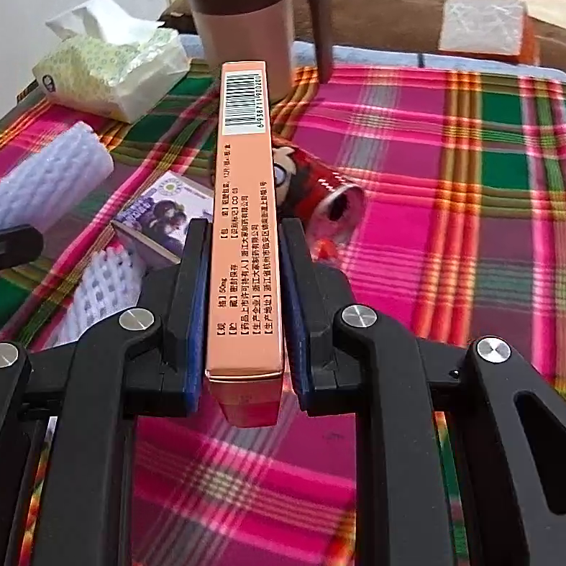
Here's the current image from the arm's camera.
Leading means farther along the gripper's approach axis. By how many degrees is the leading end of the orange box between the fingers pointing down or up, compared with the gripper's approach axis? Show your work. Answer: Ends: upper x=246, y=62; lower x=242, y=427
Axis, lower to upper (right, down, forward): (-0.04, -0.88, 0.47)
Fingers: (-0.10, -0.57, 0.81)
Result: Up by 27 deg.
